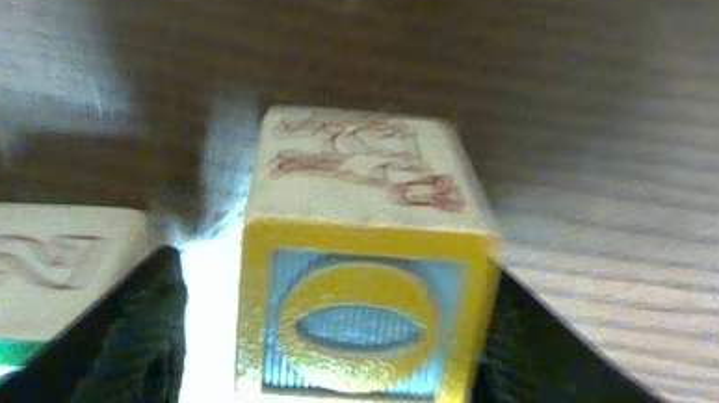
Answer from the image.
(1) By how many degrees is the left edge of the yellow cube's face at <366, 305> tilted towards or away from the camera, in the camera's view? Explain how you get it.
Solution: Normal (right, down, forward): x=0.06, y=0.44, z=-0.89
Result: 5° towards
